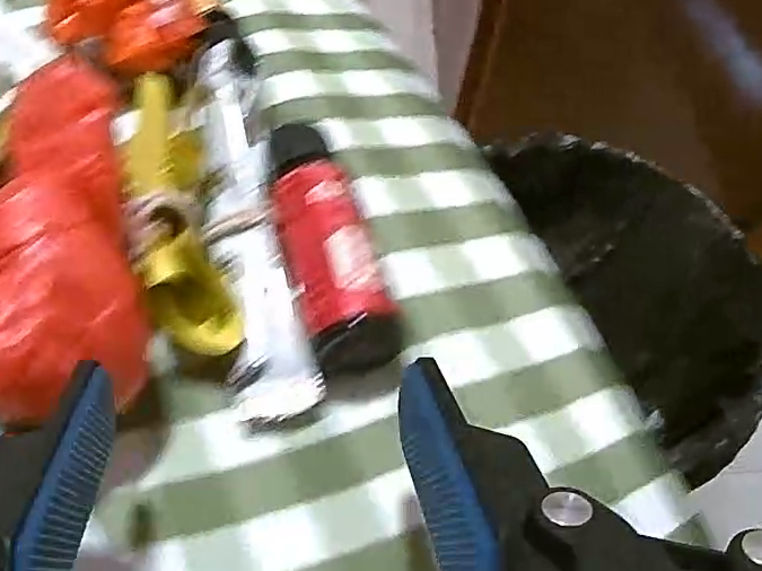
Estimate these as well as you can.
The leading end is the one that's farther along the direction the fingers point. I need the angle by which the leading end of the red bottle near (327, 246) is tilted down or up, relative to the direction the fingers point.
up by 32°
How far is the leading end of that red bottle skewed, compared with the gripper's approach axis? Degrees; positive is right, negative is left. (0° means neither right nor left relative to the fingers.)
-12
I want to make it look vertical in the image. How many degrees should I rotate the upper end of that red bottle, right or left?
turn it right by 18°
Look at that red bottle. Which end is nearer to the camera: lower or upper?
the lower end
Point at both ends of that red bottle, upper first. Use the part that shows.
(287, 123) and (366, 370)
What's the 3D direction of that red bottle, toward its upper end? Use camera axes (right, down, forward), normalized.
[-0.29, -0.79, 0.54]
